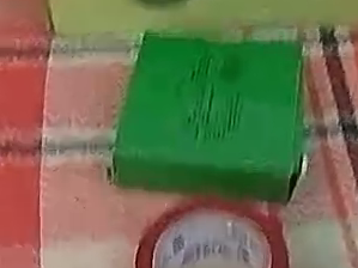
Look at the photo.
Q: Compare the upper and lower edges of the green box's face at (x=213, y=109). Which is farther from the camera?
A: Upper
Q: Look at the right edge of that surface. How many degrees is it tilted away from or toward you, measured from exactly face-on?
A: 4° toward
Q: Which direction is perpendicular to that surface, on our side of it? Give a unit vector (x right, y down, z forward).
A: x=-0.08, y=-0.63, z=-0.77
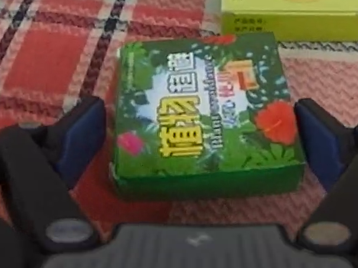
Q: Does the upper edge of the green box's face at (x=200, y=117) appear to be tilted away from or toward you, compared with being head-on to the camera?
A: Away
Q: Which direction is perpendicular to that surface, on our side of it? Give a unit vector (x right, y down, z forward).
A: x=-0.07, y=-0.53, z=-0.85
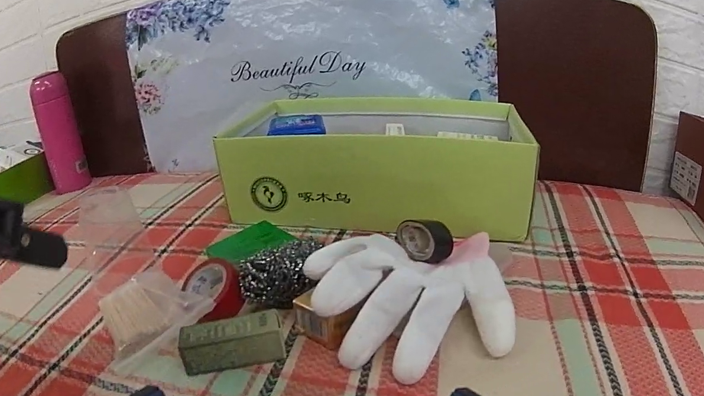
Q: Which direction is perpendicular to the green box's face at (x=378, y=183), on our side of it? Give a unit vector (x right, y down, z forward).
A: x=-0.20, y=0.43, z=-0.88
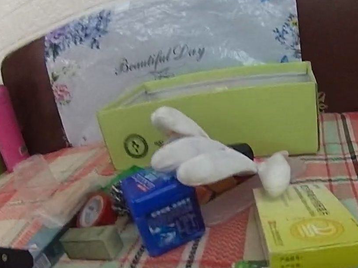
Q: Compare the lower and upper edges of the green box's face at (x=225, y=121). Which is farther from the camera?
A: Lower
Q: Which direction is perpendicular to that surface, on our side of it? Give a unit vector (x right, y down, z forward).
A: x=-0.30, y=0.39, z=-0.87
